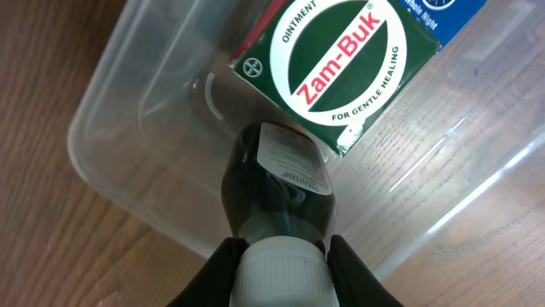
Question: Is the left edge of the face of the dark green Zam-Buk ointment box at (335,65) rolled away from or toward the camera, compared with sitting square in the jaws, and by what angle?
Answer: Away from the camera by 2°

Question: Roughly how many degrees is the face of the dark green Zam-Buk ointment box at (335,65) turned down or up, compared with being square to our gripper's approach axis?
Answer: Up by 6°

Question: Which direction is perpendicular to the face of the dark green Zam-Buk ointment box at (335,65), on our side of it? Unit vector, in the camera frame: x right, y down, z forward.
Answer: (-0.04, 0.33, -0.94)

